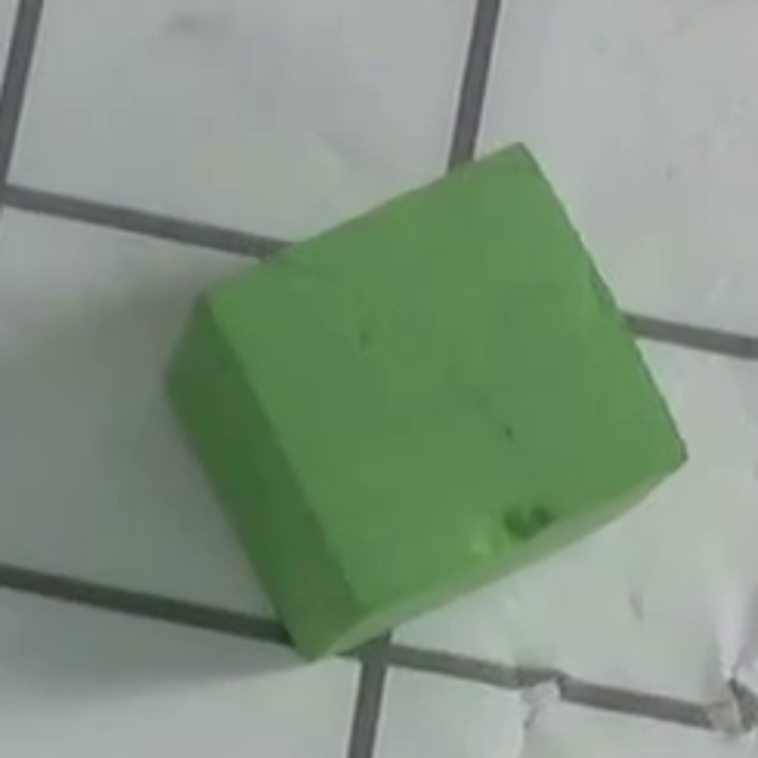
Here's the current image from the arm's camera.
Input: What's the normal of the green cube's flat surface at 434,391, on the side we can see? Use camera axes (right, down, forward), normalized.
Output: x=0.18, y=-0.23, z=-0.96
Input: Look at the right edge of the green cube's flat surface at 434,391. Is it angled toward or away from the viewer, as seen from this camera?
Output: Away from the viewer.
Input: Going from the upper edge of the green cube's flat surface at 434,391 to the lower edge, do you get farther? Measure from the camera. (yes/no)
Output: No.
